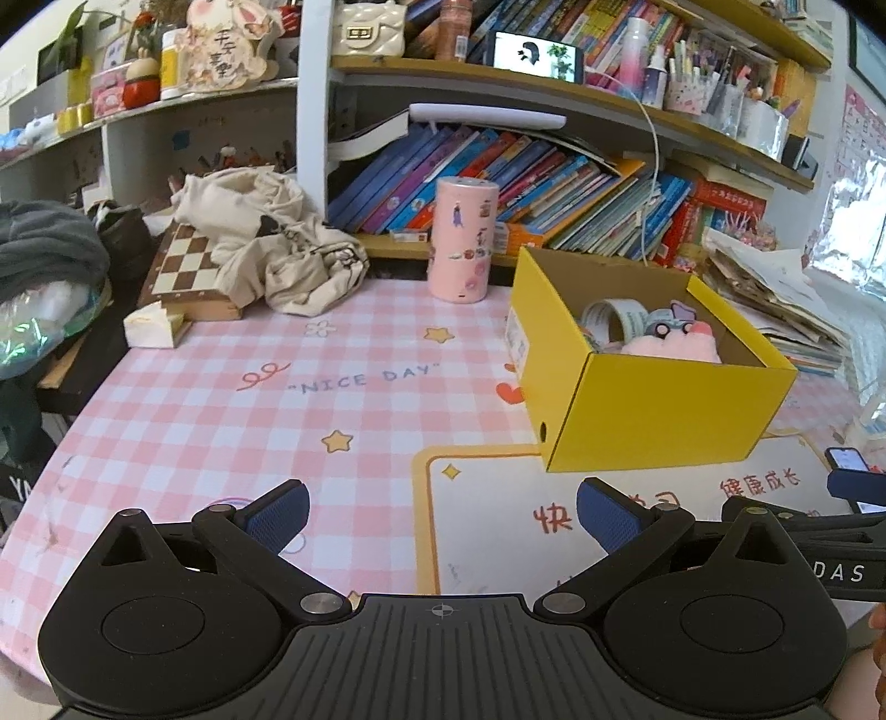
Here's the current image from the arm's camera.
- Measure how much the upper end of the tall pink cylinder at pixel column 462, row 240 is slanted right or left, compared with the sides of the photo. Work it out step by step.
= Ends: upper column 469, row 177; lower column 455, row 302
Result: 6 degrees right.
